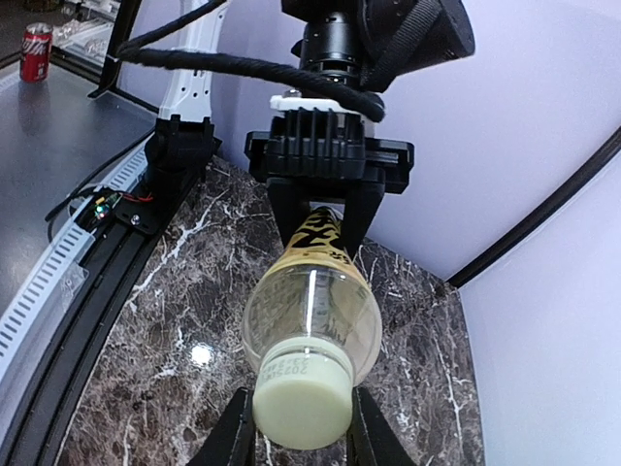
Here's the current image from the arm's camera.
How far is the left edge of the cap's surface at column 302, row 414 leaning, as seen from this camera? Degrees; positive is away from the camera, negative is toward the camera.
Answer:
5
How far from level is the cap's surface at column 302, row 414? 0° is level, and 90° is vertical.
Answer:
59 degrees
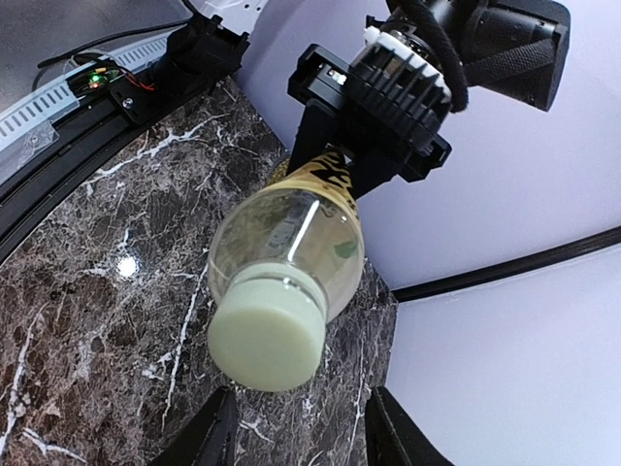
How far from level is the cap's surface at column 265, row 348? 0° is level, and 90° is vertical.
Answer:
60 degrees
